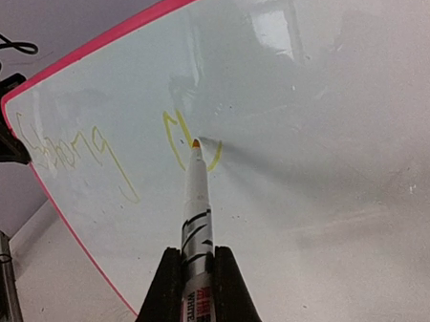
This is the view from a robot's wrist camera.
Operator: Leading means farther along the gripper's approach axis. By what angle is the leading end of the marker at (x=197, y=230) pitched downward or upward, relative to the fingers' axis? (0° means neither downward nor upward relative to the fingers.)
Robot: 6 degrees down.
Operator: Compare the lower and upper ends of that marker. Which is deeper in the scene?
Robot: Upper.
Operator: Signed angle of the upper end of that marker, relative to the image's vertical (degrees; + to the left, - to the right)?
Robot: 0
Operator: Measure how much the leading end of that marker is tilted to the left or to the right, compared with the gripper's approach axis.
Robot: 0 degrees.
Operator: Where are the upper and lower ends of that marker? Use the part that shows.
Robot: (x=196, y=139) and (x=197, y=321)
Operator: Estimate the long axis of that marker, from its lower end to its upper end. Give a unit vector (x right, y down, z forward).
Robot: (-0.05, -0.53, 0.84)
